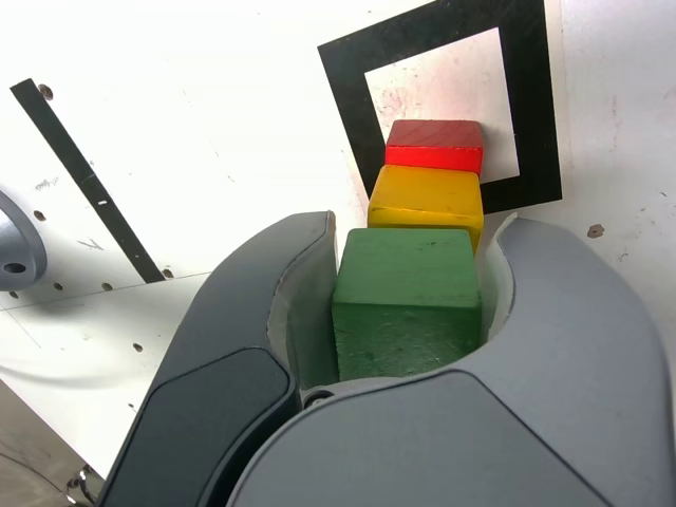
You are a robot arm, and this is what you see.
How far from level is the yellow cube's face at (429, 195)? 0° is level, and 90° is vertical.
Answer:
85 degrees
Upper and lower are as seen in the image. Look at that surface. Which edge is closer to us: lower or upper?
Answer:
the lower edge
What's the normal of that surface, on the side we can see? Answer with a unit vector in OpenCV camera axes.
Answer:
[-0.04, -0.79, -0.61]
